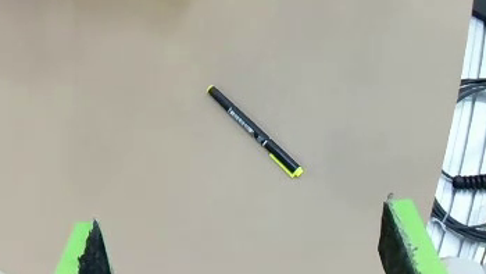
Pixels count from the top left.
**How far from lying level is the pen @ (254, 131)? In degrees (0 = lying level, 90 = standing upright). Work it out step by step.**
Ends: right (300, 175); left (208, 87)
Axis, left to right (right, down, forward): [0.70, 0.68, -0.21]
Up: [-0.02, -0.29, -0.96]
Result: 0 degrees.

